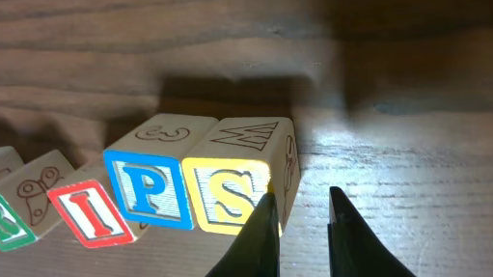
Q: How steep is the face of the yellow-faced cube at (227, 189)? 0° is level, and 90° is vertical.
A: 3 degrees
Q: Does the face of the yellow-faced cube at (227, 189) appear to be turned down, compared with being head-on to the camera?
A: yes
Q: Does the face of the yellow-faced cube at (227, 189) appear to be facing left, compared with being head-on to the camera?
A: yes
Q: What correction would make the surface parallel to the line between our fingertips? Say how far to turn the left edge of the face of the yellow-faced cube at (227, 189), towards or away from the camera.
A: turn it 11 degrees towards the camera
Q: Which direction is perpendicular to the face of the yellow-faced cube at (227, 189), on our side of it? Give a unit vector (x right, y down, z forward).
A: (-0.33, 0.44, -0.84)
